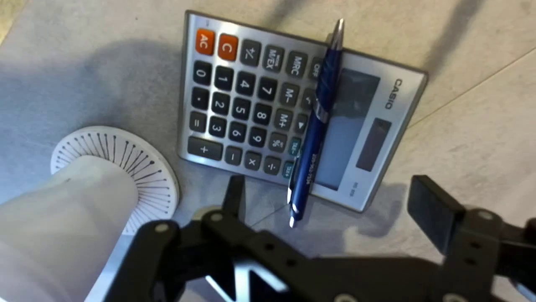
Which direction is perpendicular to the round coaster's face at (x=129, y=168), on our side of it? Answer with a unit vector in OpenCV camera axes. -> [-0.10, 0.47, -0.88]
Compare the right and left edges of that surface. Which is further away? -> Left.
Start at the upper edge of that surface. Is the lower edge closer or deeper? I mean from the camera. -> Deeper.
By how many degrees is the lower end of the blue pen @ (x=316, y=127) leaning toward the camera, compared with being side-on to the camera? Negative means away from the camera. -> -24
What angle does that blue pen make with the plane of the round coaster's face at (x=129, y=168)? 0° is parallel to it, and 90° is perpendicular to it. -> 1°.
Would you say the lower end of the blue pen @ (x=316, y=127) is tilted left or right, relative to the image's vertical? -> Left.
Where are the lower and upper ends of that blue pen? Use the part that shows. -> (x=291, y=226) and (x=344, y=19)
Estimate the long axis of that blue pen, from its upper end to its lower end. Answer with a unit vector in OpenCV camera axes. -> [-0.16, 0.87, 0.47]
